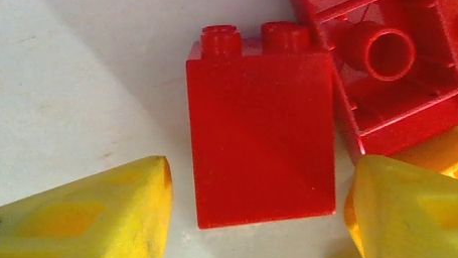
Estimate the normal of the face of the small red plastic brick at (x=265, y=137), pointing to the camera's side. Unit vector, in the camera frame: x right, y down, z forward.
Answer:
(0.02, 0.32, -0.95)
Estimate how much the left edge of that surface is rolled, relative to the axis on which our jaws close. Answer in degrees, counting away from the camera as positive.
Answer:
-6
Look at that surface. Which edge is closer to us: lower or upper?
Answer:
The upper edge.
